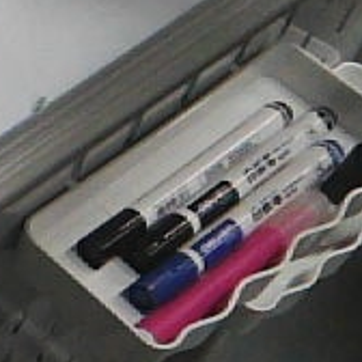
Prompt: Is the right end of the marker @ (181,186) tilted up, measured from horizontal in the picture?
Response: Yes.

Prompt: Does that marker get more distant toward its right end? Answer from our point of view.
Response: Yes.

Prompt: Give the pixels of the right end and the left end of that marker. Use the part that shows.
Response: (289,106) and (82,259)

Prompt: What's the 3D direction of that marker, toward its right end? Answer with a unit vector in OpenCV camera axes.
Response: (0.59, -0.48, 0.65)

